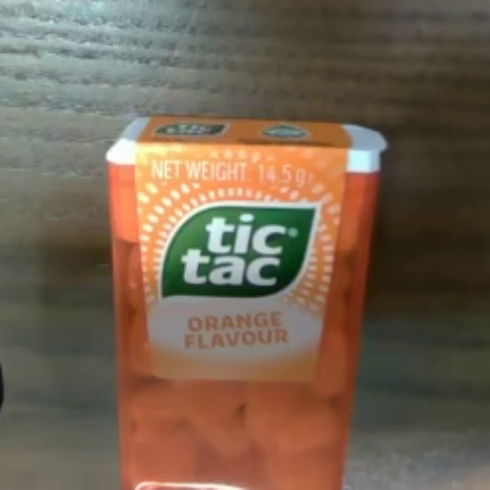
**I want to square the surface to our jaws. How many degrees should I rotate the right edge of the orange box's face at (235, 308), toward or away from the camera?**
Turn it toward the camera by 6°

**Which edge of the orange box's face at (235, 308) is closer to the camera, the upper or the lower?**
The upper edge

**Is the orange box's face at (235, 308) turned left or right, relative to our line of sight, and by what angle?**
0°

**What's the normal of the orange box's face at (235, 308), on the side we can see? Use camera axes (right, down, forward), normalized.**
x=0.01, y=0.40, z=-0.92

